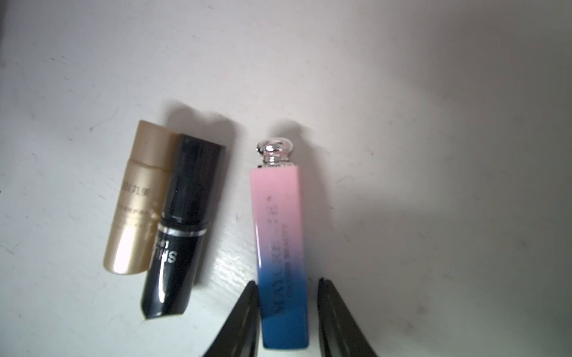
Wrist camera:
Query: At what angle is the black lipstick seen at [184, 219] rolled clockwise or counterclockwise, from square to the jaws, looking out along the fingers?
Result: 16 degrees clockwise
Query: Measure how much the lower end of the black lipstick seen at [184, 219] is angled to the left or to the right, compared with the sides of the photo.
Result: 13 degrees to the left
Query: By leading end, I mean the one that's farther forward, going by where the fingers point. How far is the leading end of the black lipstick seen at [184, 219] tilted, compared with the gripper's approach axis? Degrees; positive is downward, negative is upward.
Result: -66
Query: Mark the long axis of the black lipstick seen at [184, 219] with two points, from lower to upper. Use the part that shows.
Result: [161, 318] and [202, 139]
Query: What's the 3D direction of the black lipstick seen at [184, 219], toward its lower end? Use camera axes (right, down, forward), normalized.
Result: (-0.26, 0.96, 0.06)
